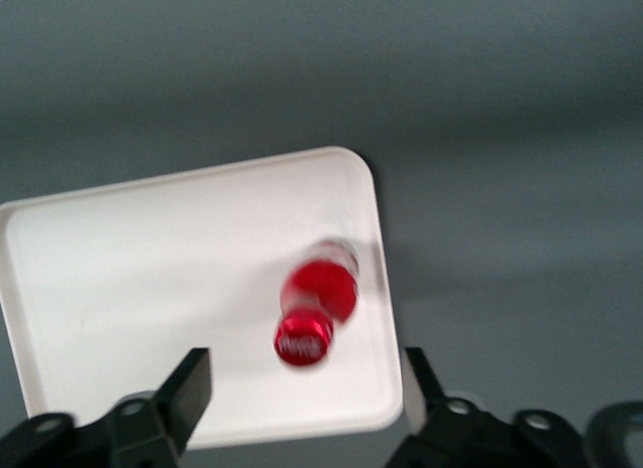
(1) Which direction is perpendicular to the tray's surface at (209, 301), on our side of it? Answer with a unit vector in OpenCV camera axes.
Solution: [-0.06, 0.13, -0.99]
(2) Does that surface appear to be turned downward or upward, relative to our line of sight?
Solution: downward
